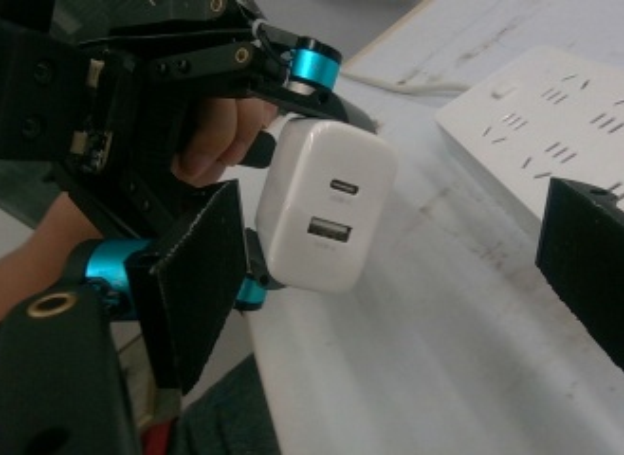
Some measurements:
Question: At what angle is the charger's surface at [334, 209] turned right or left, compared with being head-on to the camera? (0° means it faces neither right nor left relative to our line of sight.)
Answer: Right by 8 degrees

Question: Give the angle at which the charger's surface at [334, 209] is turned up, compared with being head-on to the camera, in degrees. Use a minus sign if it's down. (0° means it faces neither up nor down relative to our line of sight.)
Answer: -13

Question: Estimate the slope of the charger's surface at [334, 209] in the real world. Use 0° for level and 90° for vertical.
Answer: 73 degrees

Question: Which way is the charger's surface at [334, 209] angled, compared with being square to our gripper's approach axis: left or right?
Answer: Right

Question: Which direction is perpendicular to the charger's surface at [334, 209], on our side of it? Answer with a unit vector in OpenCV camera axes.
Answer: [0.08, 0.26, -0.96]

